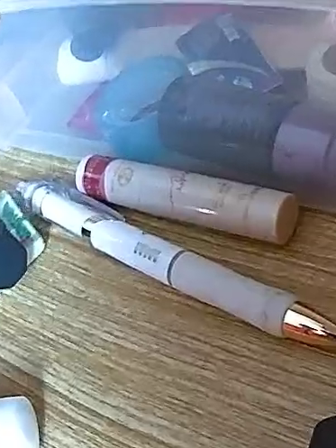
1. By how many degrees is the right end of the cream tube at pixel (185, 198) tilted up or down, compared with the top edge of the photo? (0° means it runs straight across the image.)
down by 13 degrees
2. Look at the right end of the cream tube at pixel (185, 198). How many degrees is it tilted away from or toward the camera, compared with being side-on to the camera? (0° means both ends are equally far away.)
toward by 36 degrees
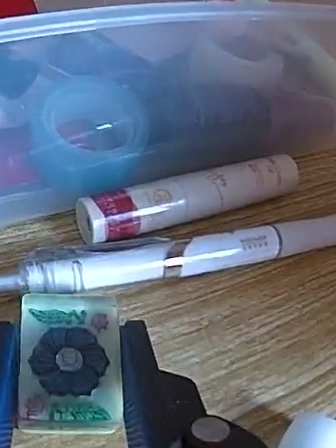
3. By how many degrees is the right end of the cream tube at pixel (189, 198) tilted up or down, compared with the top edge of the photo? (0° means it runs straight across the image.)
up by 15 degrees
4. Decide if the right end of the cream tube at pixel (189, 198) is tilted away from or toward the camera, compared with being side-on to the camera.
away
